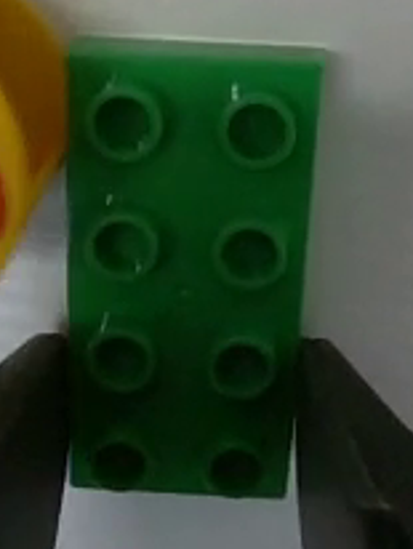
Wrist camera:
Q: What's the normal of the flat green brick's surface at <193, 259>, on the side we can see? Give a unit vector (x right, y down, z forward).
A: x=-0.06, y=0.35, z=-0.94
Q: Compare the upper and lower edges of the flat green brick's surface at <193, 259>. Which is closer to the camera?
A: the upper edge
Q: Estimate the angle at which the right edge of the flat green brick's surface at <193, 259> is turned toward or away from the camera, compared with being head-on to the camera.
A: toward the camera by 4 degrees
